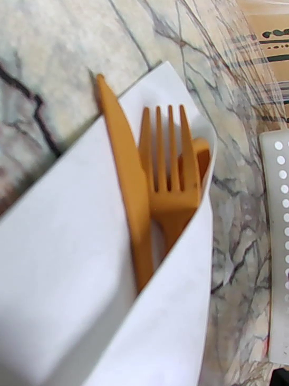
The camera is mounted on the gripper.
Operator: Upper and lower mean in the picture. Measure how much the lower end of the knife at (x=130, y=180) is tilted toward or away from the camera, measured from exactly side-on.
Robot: 6° toward.
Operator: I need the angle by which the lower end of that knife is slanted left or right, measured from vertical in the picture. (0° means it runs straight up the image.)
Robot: 11° right.
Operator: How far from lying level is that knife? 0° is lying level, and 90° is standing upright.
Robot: 5°.
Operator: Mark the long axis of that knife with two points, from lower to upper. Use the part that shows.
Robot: (x=149, y=290) and (x=105, y=73)
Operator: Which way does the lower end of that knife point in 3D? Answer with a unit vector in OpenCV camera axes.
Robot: (0.18, 0.98, -0.05)
